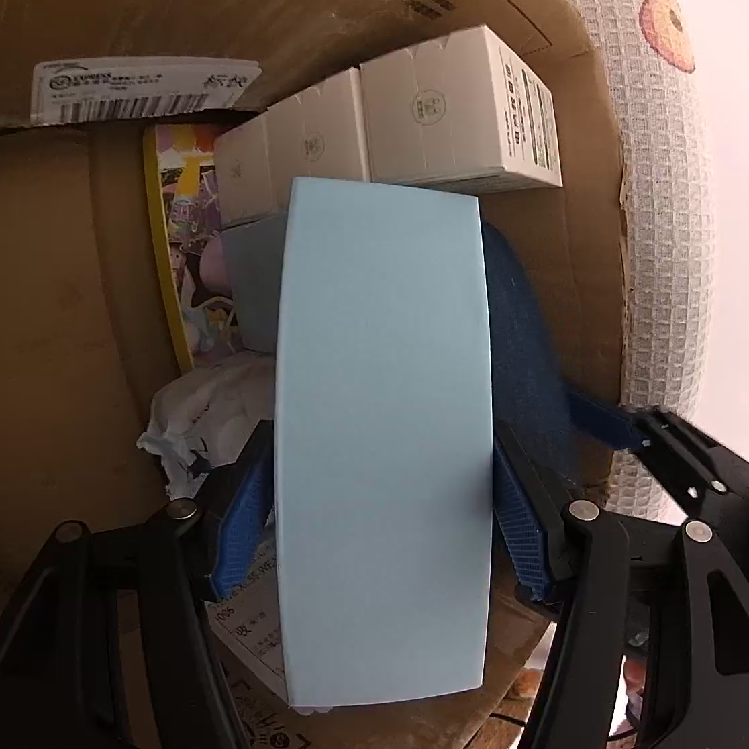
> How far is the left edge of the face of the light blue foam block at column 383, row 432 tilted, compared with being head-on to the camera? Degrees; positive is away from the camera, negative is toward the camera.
-10
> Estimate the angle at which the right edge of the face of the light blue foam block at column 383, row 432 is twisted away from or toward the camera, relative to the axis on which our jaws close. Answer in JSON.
{"direction": "away", "degrees": 10}
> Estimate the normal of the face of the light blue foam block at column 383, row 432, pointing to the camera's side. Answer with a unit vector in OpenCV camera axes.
[0.15, -0.04, -0.99]
